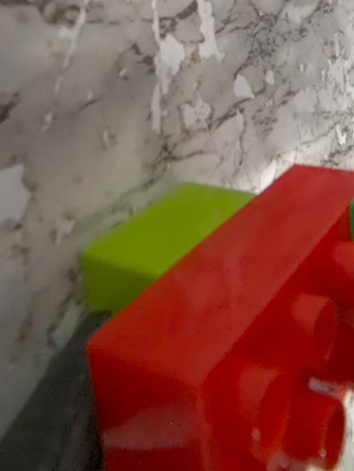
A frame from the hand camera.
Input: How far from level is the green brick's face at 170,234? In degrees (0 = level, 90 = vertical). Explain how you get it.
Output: Normal (right, down, forward): x=-0.08, y=-0.87, z=-0.48
Up: x=0.76, y=0.19, z=-0.62
Result: 86 degrees
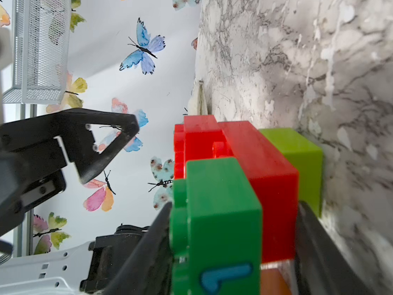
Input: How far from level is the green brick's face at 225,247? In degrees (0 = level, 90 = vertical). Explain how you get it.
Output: Normal (right, down, forward): x=0.10, y=0.36, z=-0.93
Up: x=-0.99, y=-0.04, z=-0.15
Result: 89 degrees
